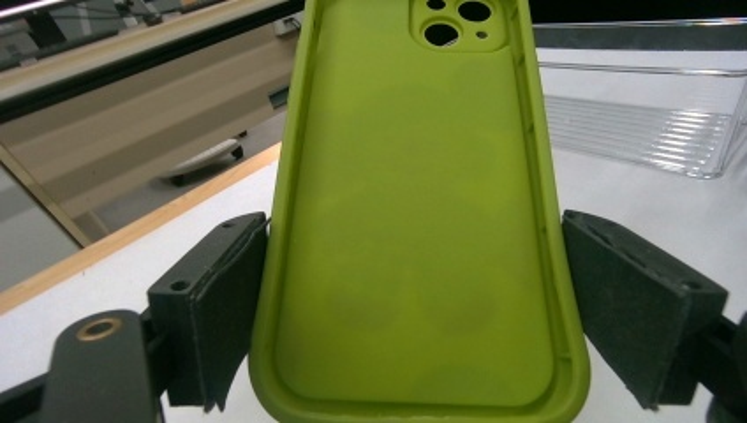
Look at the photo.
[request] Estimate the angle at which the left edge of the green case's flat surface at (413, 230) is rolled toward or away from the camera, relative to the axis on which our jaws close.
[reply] 0 degrees
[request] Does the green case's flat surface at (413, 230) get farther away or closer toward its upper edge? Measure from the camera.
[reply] farther away
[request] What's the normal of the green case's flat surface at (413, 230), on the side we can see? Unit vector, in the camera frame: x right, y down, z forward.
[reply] x=0.00, y=-0.38, z=-0.93
